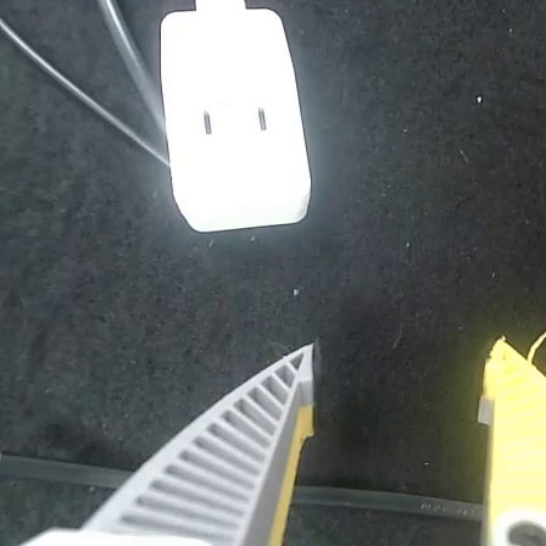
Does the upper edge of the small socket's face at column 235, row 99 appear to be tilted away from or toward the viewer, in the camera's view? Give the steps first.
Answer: Normal (right, down, forward): x=0.01, y=-0.20, z=-0.98
Result: away from the viewer
